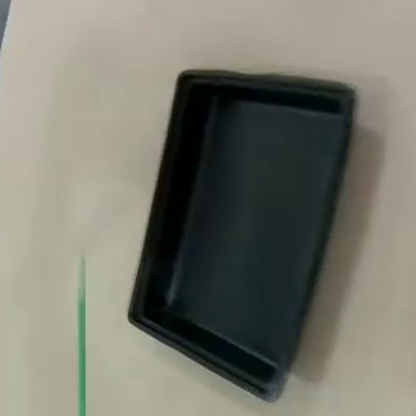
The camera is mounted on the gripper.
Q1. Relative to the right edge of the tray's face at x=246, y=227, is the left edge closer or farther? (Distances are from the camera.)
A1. farther

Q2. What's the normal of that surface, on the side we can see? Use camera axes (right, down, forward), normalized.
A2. x=-0.64, y=-0.12, z=-0.76

